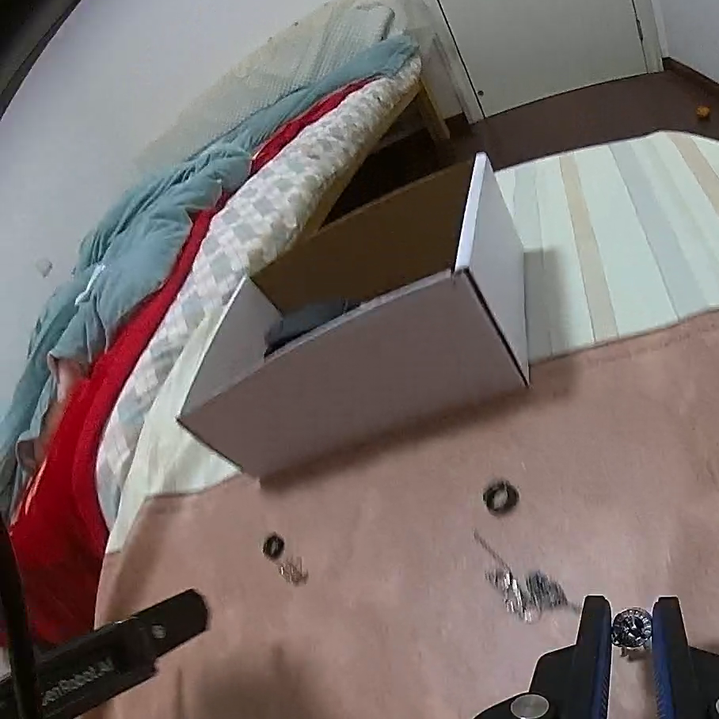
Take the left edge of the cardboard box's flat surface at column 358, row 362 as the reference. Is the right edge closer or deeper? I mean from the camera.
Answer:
Closer.
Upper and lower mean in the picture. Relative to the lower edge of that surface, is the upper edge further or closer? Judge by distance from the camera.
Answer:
Closer.
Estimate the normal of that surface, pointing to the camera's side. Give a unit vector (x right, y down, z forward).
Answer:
[-0.16, 0.70, -0.69]
